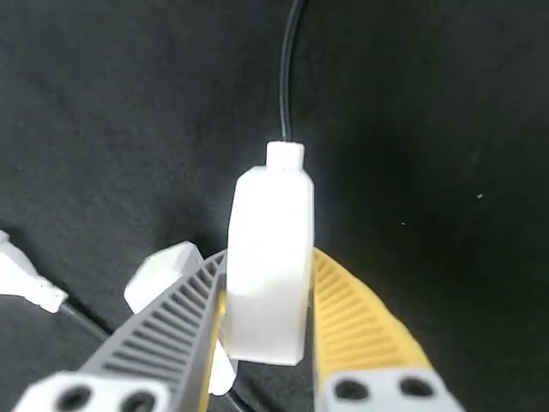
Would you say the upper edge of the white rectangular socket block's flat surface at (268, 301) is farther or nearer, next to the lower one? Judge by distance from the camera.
Nearer
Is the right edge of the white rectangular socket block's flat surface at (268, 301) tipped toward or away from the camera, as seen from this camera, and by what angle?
Toward by 4 degrees
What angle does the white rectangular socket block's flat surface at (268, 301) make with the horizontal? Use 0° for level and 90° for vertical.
6 degrees
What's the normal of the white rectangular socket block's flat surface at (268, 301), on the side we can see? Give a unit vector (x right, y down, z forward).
[-0.05, 0.27, -0.96]
